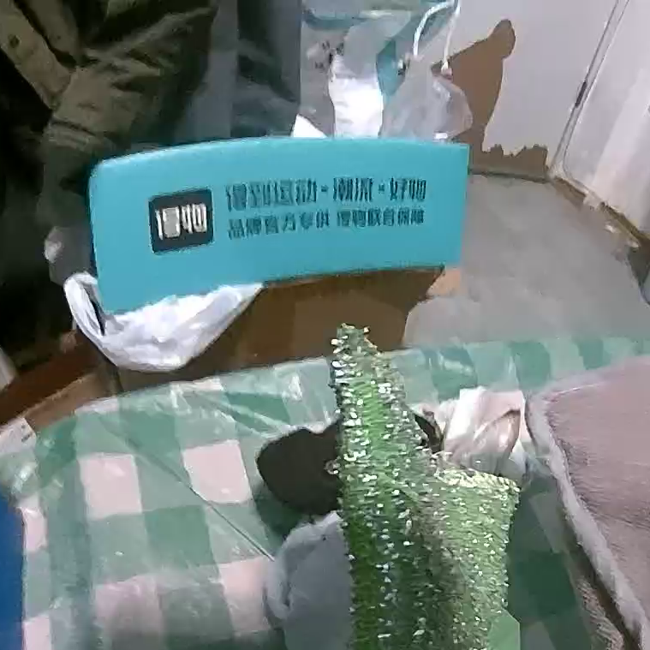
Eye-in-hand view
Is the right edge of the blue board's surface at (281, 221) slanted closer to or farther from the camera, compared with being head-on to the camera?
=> Farther
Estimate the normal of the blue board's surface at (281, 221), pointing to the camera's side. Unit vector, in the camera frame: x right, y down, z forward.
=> x=0.36, y=0.30, z=-0.88
